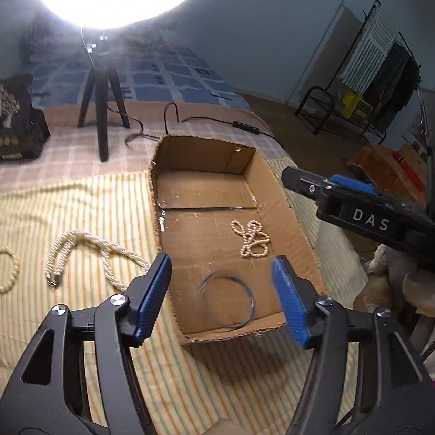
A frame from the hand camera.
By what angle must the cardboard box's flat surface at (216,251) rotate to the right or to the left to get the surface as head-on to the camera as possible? Turn it 20 degrees left
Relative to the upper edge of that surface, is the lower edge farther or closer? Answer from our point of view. Closer
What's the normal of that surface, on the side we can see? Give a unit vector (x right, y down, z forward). x=0.31, y=-0.57, z=-0.77
